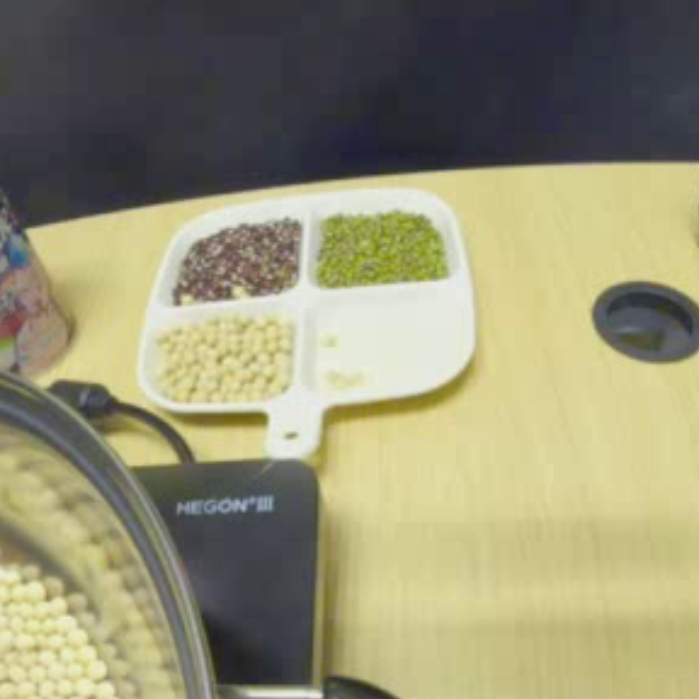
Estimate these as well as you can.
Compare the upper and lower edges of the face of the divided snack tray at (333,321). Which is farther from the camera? The upper edge
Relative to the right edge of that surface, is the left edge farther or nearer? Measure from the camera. Farther
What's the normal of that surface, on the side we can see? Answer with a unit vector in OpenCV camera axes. x=-0.18, y=-0.67, z=-0.72
